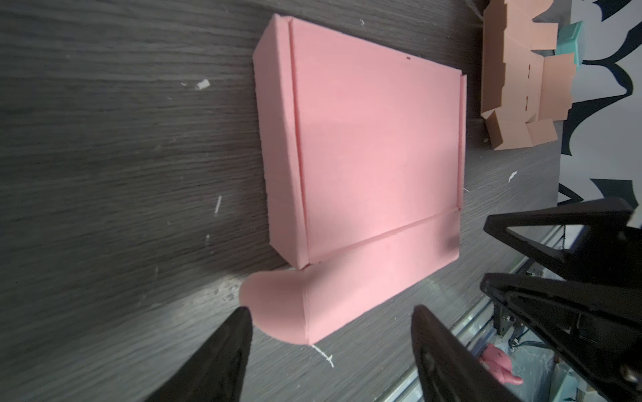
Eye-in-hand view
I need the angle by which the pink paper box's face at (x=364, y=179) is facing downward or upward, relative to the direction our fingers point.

up by 20°

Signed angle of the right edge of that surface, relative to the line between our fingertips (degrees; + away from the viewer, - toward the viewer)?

33

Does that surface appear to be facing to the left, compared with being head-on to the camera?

nope

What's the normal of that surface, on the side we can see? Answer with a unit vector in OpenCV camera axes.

[0.53, 0.12, -0.84]

